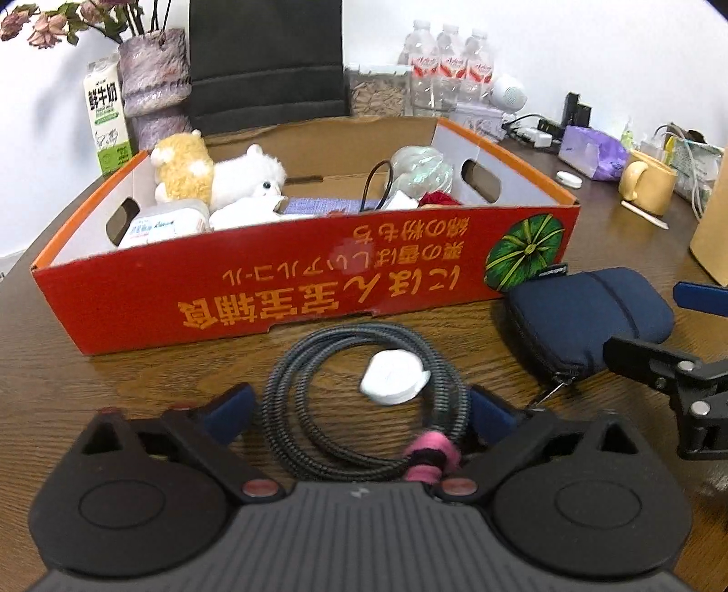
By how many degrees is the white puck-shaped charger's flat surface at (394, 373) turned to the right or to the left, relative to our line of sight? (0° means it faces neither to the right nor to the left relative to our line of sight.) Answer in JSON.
{"direction": "left", "degrees": 5}
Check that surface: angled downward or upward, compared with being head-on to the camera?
up
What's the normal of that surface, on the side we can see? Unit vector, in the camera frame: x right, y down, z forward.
(-0.14, -0.72, -0.68)
